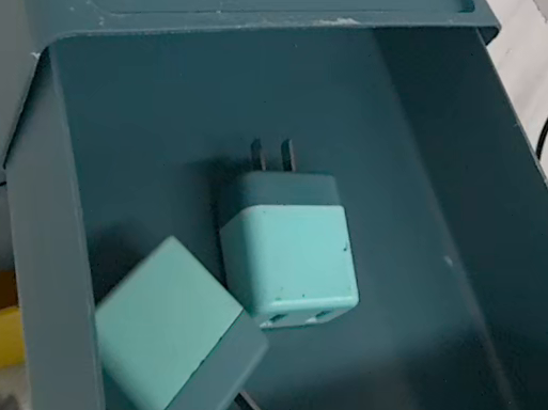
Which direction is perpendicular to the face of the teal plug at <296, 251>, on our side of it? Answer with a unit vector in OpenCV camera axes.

(0.46, -0.32, -0.83)

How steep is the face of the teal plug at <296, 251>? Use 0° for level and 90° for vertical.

8°

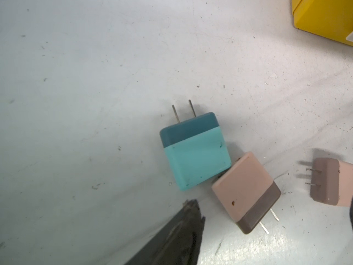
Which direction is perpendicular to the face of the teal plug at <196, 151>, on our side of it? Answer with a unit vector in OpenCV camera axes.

(0.03, -0.07, -1.00)

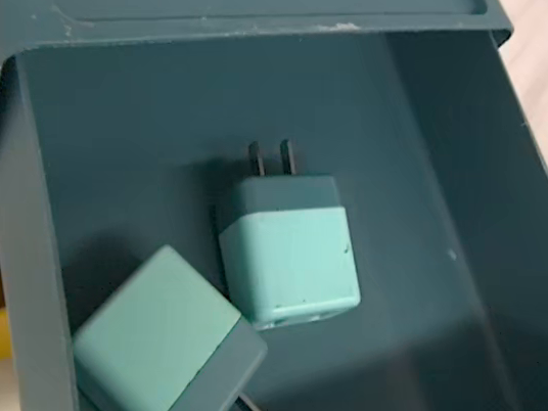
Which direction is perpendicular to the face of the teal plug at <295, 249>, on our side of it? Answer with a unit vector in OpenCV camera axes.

(0.44, -0.29, -0.85)

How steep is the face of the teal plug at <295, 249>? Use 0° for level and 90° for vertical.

7°

